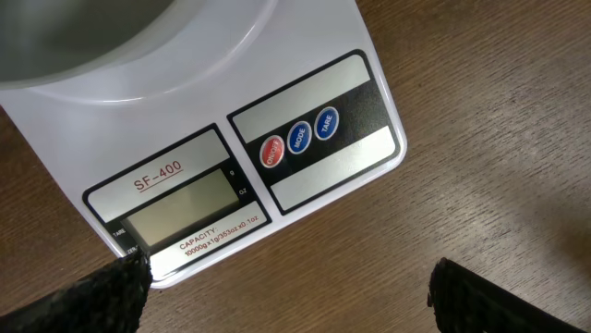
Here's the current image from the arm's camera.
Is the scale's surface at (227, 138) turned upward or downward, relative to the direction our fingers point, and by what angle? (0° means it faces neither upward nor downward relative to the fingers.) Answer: upward by 11°
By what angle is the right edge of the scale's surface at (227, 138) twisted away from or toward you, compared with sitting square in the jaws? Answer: away from me by 9°
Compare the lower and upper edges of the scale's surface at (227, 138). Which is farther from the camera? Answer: the lower edge
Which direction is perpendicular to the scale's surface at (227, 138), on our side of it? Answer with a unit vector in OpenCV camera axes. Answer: [0.15, 0.26, -0.95]
